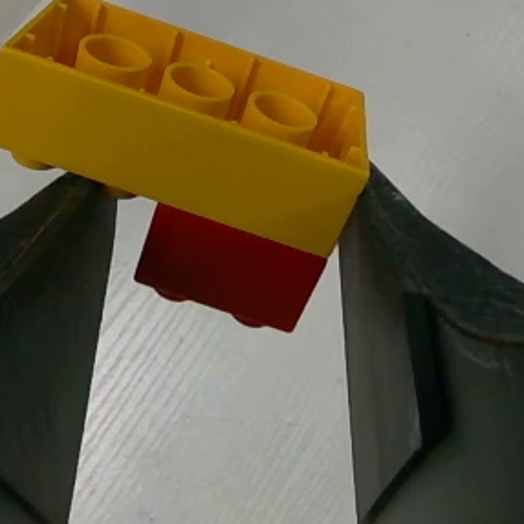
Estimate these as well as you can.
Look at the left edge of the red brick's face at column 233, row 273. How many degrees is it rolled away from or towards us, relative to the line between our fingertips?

Away from us by 7 degrees

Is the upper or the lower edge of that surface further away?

The lower edge

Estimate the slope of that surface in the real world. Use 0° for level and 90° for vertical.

45 degrees

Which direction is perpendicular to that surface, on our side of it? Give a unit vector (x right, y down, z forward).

x=-0.10, y=0.59, z=-0.80

